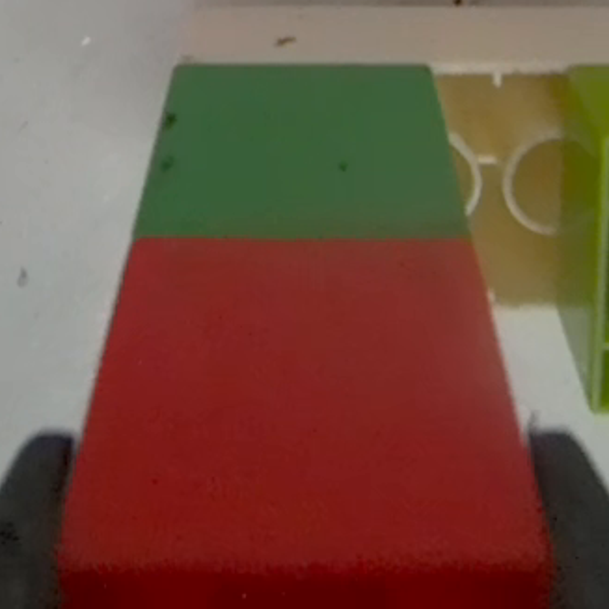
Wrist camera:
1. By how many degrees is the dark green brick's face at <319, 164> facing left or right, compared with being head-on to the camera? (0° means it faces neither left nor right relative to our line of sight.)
2 deg right
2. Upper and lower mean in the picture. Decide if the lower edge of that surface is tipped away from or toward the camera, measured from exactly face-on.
toward
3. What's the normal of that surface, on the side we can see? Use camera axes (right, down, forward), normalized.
(0.01, -0.83, -0.56)
